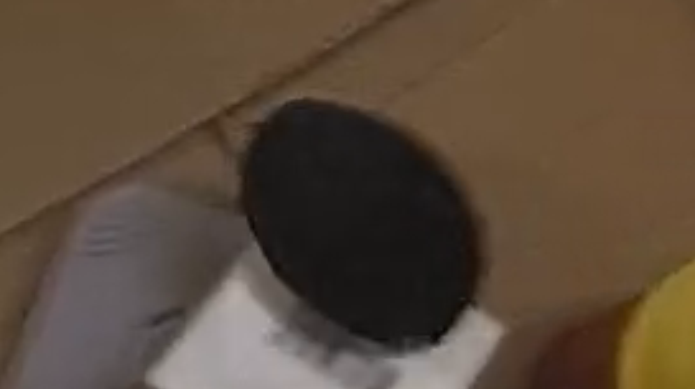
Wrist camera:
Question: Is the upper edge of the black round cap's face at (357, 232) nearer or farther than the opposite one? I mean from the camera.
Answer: Farther

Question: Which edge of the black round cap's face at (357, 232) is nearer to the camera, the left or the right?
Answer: Left

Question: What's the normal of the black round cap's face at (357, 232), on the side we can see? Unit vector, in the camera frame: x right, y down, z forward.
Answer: x=0.26, y=-0.40, z=-0.88

